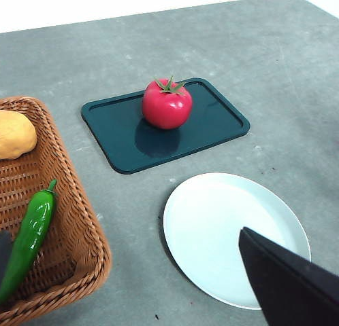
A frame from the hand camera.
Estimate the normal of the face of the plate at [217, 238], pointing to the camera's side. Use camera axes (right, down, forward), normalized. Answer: (0.21, -0.64, -0.74)
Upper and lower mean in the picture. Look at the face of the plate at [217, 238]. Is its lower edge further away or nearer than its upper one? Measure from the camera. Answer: nearer
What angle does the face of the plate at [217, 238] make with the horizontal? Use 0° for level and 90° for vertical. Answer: 1 deg
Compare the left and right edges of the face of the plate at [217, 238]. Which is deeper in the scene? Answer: the right edge
